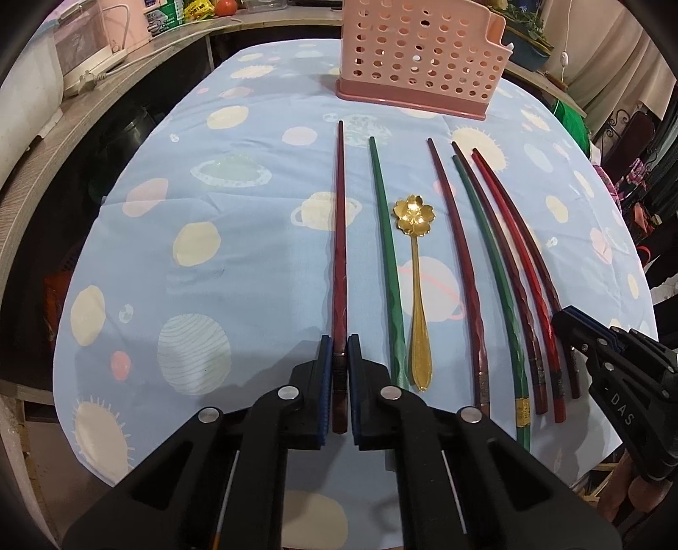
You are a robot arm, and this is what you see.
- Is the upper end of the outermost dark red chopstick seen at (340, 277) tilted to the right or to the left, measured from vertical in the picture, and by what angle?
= 0 degrees.
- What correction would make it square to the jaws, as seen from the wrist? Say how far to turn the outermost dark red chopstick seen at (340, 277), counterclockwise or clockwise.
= 0 degrees.
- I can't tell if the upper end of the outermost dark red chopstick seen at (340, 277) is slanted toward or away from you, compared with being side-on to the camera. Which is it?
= Away from me.
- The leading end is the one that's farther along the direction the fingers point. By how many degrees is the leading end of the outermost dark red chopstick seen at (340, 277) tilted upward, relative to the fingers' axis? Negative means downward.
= 48
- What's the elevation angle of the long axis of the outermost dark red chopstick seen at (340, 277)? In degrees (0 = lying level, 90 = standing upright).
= 2 degrees.
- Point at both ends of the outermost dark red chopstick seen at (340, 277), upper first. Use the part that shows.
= (340, 120) and (339, 433)
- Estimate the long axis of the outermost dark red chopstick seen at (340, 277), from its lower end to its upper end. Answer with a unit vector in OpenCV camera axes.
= x=0.01, y=-0.90, z=0.44
